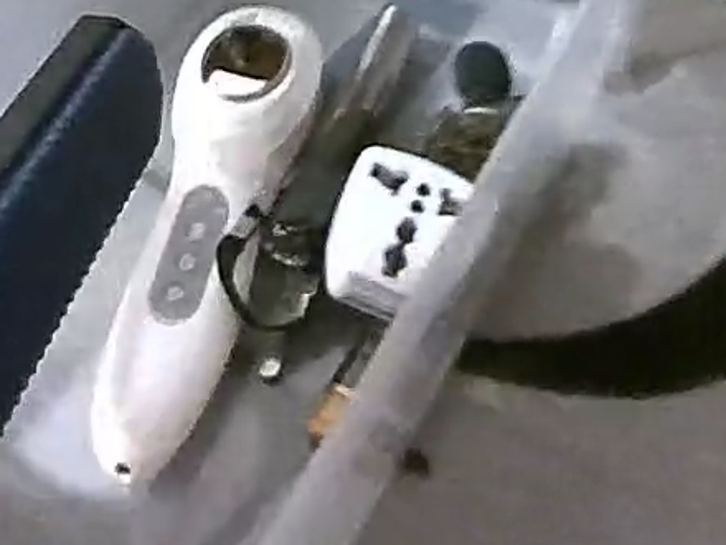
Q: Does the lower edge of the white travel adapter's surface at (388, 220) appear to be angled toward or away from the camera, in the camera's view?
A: Toward the camera.
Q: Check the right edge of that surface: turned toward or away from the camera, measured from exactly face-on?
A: Away from the camera.
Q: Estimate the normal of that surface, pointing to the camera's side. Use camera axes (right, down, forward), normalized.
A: x=0.12, y=-0.30, z=-0.95
